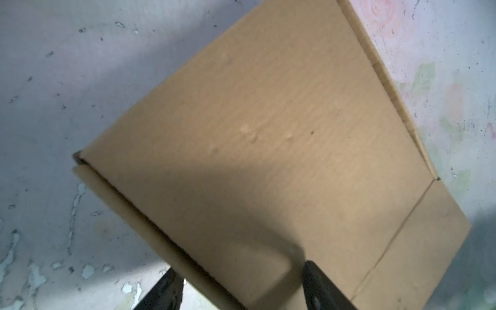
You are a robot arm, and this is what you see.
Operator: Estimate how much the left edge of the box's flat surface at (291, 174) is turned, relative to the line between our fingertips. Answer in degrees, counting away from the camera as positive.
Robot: -16
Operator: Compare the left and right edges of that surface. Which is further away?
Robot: the right edge
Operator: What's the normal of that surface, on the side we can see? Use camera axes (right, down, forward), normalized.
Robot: x=0.32, y=-0.07, z=-0.94
